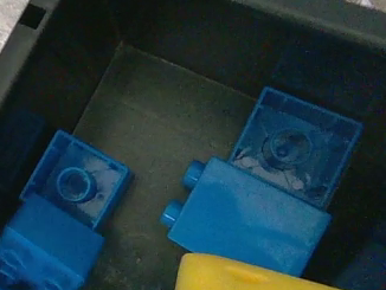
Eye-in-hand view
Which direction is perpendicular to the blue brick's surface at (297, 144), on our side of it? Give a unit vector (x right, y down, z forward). x=-0.15, y=-0.01, z=-0.99
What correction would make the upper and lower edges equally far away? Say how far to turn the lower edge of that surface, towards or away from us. Turn it away from us by 1 degree
